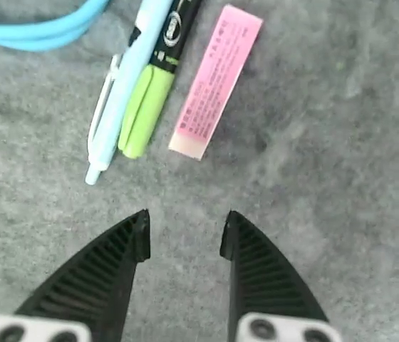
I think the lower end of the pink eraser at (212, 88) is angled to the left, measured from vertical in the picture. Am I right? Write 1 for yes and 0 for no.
1
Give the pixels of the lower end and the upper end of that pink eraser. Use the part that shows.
(182, 154) and (246, 12)
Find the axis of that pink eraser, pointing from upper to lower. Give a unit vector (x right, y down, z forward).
x=-0.41, y=0.86, z=0.30
